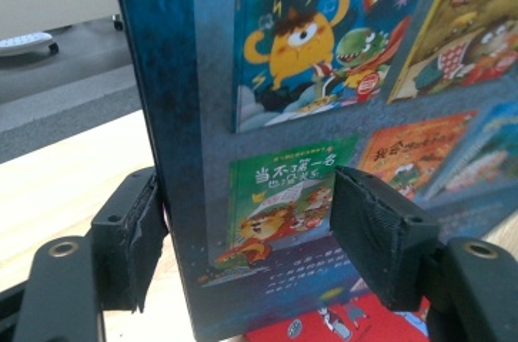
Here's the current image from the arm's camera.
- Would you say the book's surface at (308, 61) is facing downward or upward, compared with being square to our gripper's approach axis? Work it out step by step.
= Normal (right, down, forward): [0.35, 0.65, -0.67]
Fingers: [-0.13, -0.30, 0.94]
Result: Downward.
